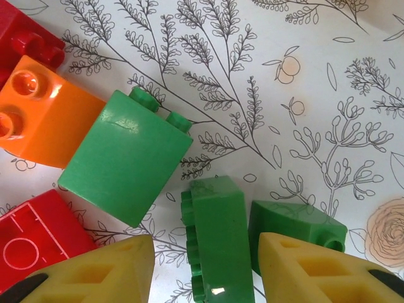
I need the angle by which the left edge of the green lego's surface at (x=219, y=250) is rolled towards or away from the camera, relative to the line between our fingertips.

5 degrees towards the camera

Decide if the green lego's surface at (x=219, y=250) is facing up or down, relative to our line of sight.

down

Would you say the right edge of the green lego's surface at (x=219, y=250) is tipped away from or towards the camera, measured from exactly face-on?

away from the camera

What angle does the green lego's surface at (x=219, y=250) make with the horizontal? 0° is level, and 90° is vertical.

1 degree

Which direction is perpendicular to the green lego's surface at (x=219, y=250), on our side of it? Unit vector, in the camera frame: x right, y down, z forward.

(0.08, 0.07, -0.99)

